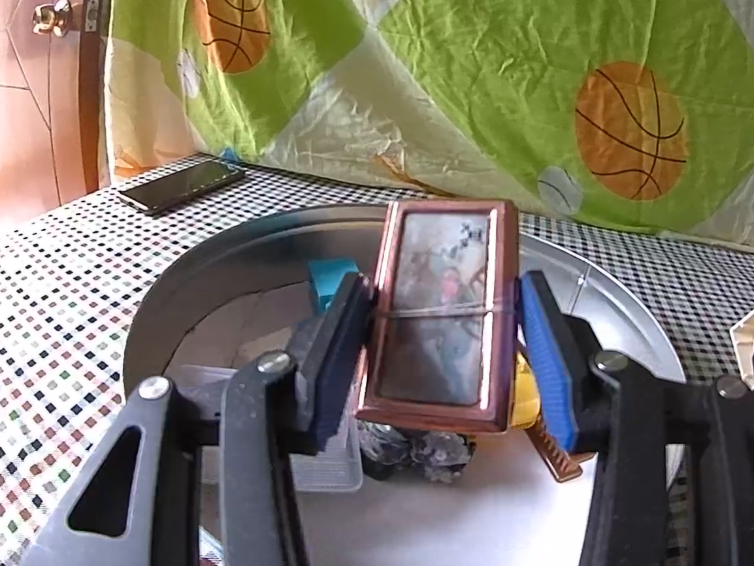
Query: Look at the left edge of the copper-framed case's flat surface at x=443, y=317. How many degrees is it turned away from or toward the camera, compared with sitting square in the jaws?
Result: Away from the camera by 6 degrees.
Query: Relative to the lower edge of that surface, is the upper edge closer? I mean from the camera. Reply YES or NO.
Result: NO
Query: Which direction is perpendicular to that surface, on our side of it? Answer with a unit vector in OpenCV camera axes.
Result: [-0.23, -0.39, -0.89]
